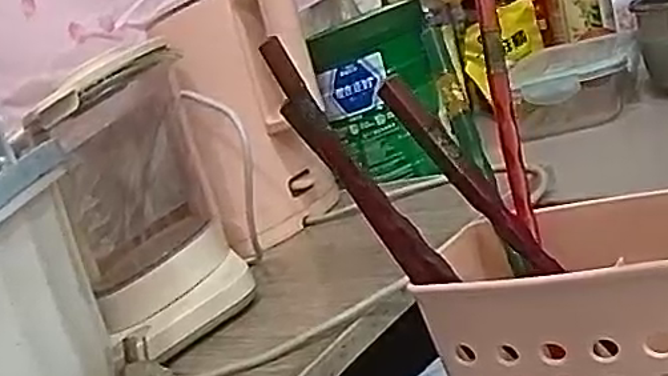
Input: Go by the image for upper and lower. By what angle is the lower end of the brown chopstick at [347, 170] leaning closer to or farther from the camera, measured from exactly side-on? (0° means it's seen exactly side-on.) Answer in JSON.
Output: {"direction": "farther", "degrees": 6}
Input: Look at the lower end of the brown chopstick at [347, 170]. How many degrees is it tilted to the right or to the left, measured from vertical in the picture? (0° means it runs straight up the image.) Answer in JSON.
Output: {"direction": "right", "degrees": 36}
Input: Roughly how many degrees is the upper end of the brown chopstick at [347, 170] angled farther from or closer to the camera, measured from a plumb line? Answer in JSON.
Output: {"direction": "farther", "degrees": 4}
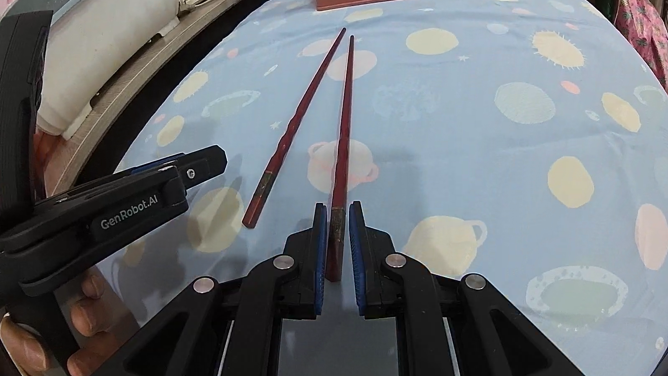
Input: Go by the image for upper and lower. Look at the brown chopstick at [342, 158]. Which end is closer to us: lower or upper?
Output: lower
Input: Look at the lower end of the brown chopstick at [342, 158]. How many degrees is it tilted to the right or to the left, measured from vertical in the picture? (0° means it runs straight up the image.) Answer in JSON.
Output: {"direction": "left", "degrees": 5}
